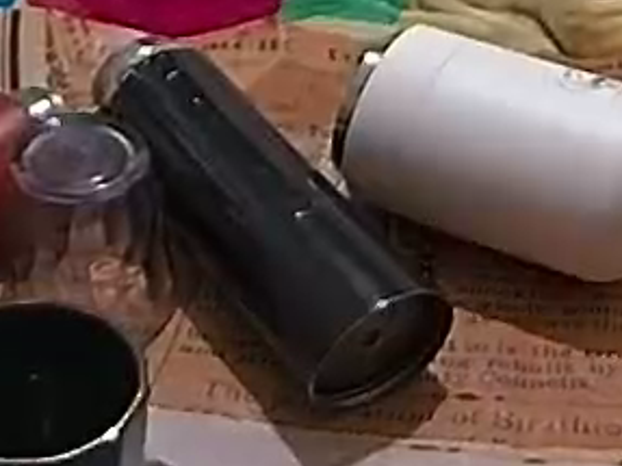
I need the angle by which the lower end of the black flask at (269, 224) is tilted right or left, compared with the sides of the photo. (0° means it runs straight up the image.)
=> right by 37°
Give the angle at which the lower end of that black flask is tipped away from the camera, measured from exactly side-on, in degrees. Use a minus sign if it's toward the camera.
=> -38
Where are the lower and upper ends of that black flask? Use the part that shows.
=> (398, 392) and (142, 51)
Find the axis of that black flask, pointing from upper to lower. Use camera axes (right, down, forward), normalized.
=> x=0.49, y=0.65, z=-0.58
